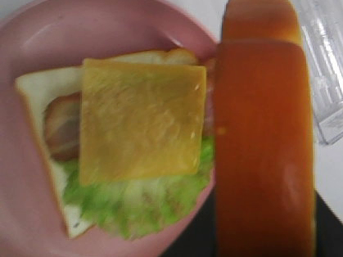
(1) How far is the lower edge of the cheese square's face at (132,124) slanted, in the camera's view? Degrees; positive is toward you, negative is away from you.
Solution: 0
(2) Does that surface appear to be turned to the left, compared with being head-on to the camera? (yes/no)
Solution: no
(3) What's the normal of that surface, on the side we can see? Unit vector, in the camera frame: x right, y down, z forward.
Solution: [0.35, 0.00, -0.94]
